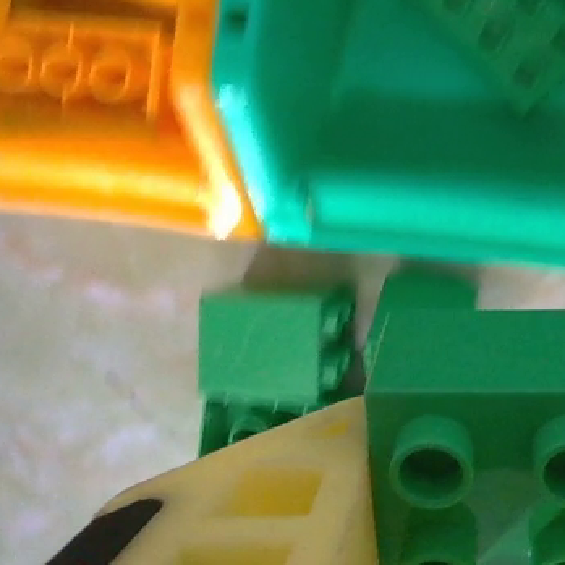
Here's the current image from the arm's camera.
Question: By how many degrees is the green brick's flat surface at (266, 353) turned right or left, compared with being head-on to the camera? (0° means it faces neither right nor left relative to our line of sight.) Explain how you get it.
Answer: Normal (right, down, forward): x=-0.35, y=0.16, z=-0.92
Result: Left by 22 degrees.

